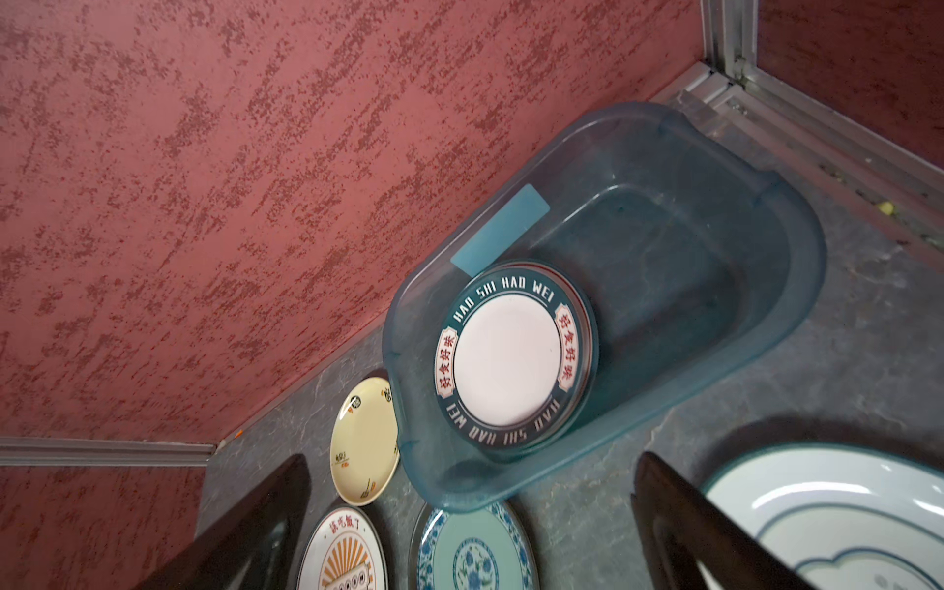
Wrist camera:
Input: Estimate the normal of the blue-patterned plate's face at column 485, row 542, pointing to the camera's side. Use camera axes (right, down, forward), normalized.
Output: (-0.59, -0.32, -0.74)
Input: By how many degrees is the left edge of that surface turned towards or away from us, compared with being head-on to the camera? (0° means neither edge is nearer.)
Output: away from us by 35 degrees
